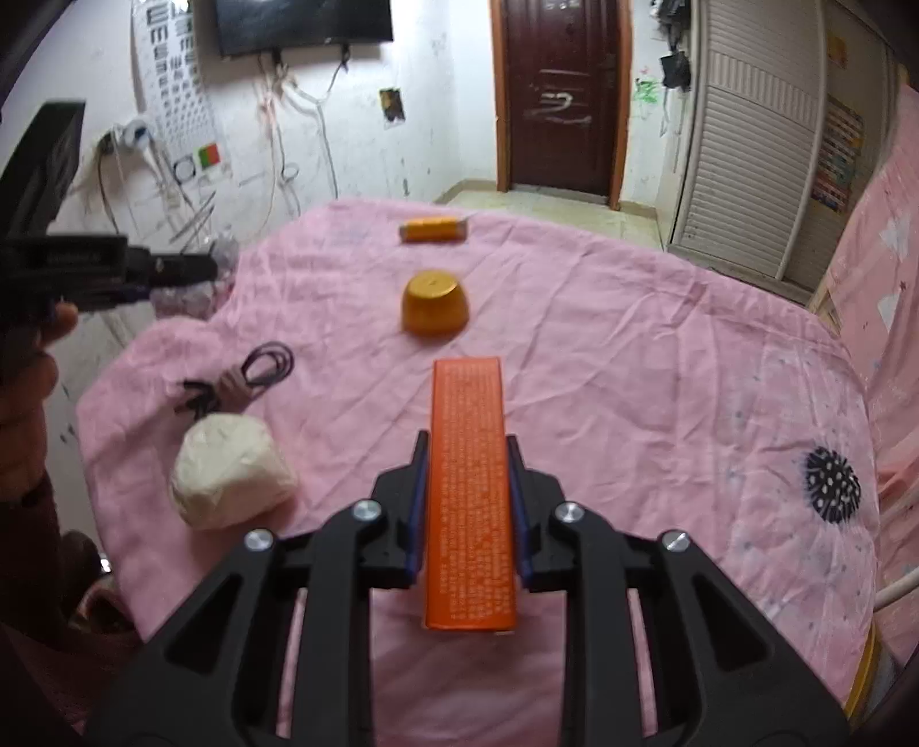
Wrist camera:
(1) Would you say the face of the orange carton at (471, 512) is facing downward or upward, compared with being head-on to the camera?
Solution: Upward.
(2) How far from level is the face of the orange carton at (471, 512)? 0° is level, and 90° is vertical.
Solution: 3°.
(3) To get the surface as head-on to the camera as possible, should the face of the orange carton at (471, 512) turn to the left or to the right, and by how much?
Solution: Turn it to the right by 2°.
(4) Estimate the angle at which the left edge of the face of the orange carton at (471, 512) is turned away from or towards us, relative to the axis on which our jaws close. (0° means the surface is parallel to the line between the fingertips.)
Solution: Away from us by 3°.
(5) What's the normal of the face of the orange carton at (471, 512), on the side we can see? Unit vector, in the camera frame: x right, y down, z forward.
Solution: x=-0.07, y=-0.63, z=-0.77
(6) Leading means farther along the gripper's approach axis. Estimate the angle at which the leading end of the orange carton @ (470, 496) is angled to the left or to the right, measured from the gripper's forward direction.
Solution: To the left by 1°.
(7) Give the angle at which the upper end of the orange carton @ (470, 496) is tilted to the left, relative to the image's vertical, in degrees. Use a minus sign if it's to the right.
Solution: 2
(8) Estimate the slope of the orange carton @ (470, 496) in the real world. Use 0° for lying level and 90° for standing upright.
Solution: 3°.
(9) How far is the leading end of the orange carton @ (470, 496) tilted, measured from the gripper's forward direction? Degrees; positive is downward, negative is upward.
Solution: -34
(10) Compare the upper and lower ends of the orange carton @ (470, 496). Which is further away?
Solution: The upper end.
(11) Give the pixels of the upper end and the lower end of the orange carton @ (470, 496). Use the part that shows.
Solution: (466, 358) and (474, 631)
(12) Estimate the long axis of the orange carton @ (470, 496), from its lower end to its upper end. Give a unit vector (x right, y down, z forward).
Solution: x=-0.01, y=-0.78, z=0.63
